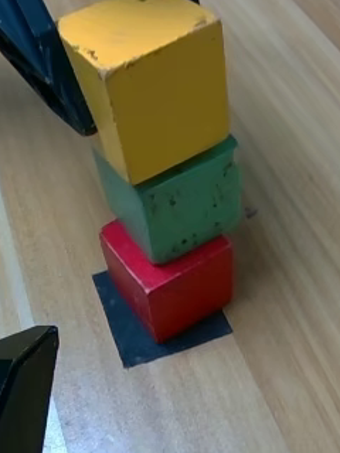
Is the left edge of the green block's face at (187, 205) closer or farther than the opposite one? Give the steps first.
Normal (right, down, forward): [0.48, 0.60, -0.64]
Result: Closer

